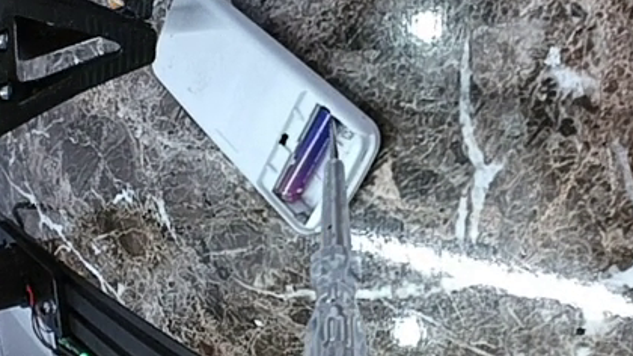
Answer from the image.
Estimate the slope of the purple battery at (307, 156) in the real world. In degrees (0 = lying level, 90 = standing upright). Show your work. Ends: upper (330, 110); lower (284, 201)
Axis, lower to upper (right, down, forward): [0.41, -0.78, -0.47]
Up: [-0.63, 0.12, -0.77]
Result: 0 degrees
